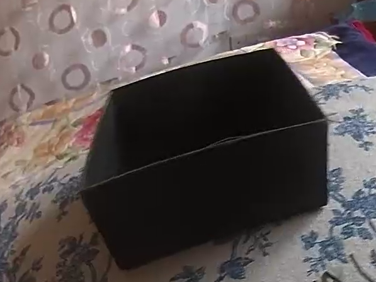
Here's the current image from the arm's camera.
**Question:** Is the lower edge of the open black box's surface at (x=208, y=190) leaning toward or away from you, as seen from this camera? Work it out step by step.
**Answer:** Normal (right, down, forward): [0.07, 0.48, -0.87]
Result: away

